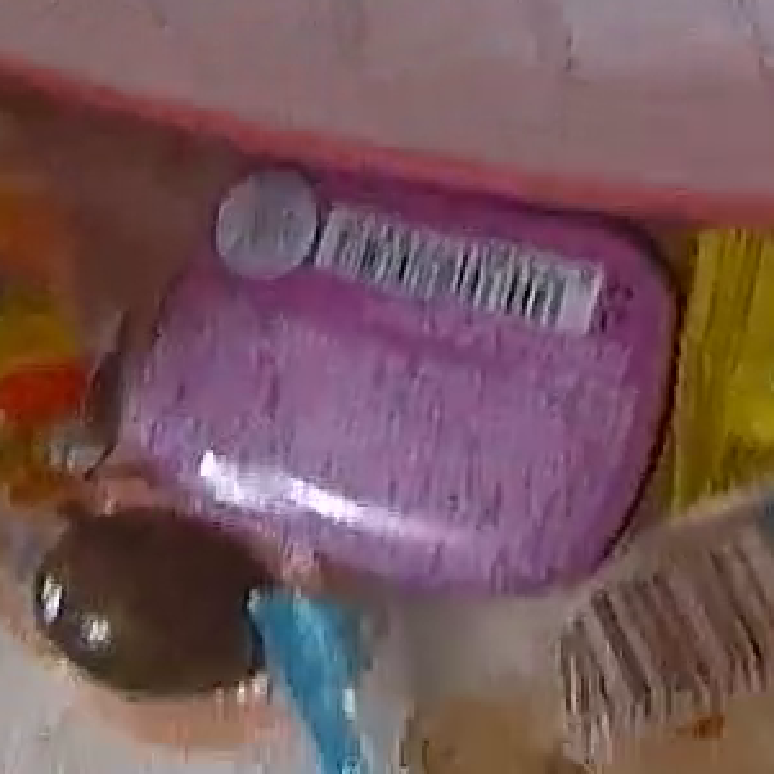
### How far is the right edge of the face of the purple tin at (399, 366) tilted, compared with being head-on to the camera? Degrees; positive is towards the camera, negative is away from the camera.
17

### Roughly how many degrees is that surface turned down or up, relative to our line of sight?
down by 2°

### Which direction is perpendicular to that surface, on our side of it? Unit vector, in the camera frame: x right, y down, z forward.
[-0.30, 0.05, -0.95]

